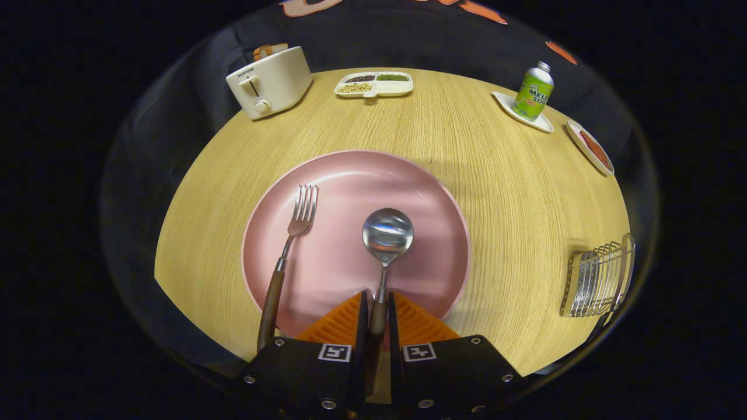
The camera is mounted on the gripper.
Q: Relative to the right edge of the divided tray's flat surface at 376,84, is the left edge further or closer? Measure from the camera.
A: further
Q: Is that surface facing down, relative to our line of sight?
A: no
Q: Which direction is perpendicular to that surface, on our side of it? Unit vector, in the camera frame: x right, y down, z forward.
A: (-0.10, -0.41, -0.91)
